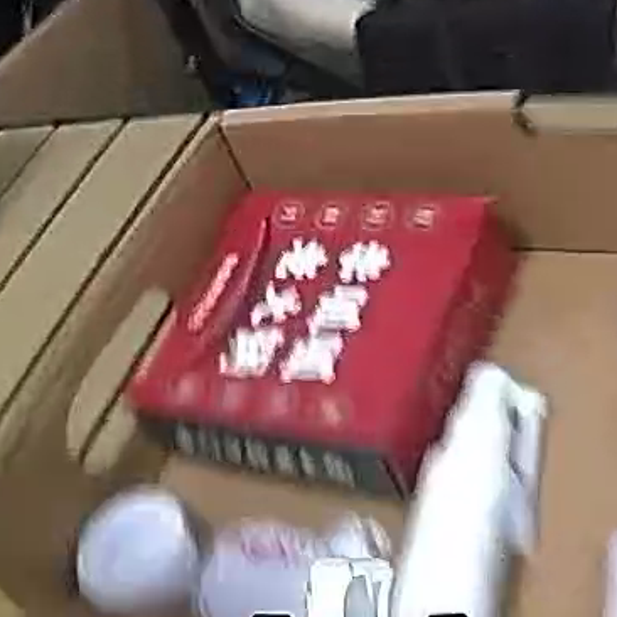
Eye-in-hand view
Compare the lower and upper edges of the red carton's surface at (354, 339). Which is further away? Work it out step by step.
Normal (right, down, forward): [-0.37, -0.66, -0.65]
Result: Upper
